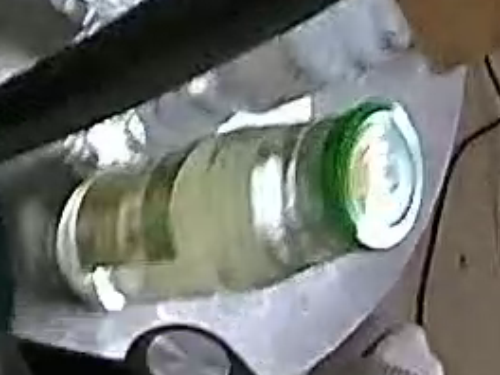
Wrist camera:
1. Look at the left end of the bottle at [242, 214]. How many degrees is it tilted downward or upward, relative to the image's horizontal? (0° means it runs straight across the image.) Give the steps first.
Ends: left [54, 256]; right [425, 161]
Result: down by 14°
